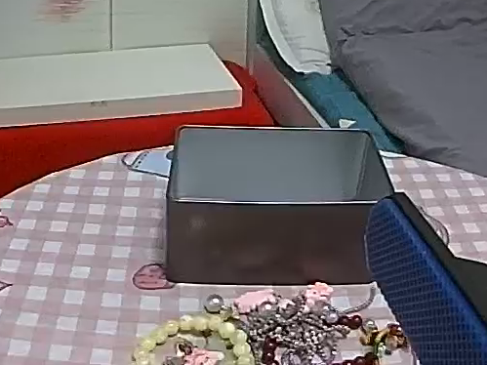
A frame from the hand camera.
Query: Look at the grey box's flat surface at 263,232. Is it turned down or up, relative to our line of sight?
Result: down
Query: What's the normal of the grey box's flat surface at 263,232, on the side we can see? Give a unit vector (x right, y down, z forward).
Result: (0.02, 0.51, -0.86)
